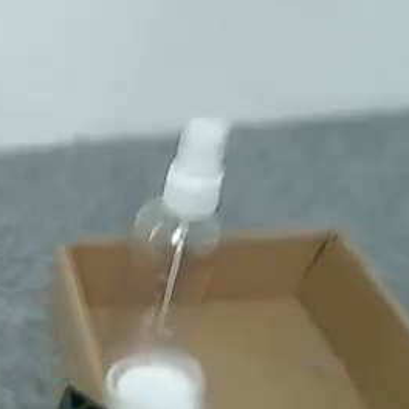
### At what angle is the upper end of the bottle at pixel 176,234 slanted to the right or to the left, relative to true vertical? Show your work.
Ends: upper 210,118; lower 145,343
Axis, lower to upper (right, down, forward): (0.21, -0.78, -0.59)
Up: (0.22, -0.79, -0.58)
Result: 0°

